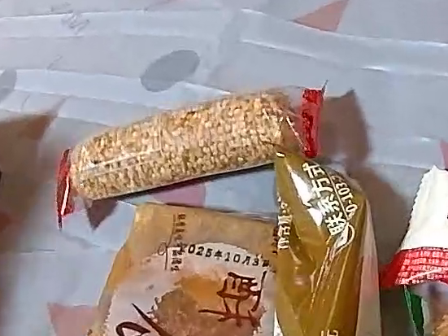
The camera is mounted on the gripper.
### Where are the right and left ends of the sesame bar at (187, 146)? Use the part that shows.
(327, 115) and (49, 183)

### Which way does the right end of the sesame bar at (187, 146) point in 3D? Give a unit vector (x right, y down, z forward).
(0.96, -0.21, -0.20)

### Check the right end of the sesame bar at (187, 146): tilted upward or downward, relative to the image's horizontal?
up

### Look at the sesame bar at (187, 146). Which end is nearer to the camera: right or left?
right

